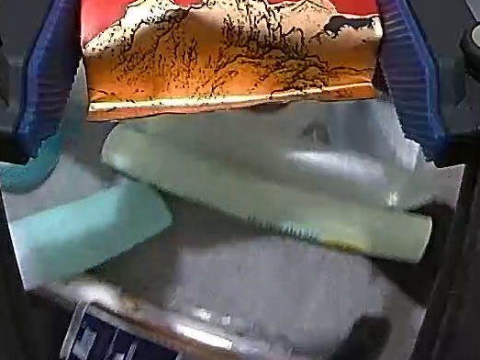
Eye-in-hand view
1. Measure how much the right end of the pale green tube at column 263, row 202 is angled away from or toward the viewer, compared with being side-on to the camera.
6° toward the viewer.
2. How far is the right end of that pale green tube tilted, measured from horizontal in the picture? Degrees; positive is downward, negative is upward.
17
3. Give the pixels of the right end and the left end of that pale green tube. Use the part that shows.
column 428, row 242 and column 105, row 141
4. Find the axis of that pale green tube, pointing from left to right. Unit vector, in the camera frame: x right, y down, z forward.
[0.93, 0.35, -0.14]
